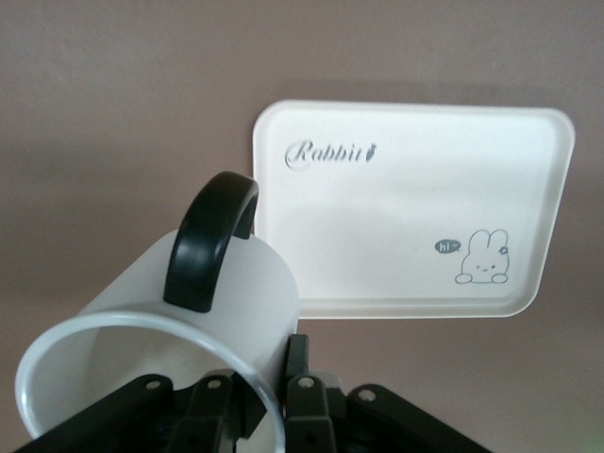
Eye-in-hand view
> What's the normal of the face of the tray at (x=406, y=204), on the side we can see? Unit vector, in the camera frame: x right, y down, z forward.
(0.05, 0.30, -0.95)
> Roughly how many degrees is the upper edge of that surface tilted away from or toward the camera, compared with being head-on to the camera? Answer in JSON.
{"direction": "toward", "degrees": 15}
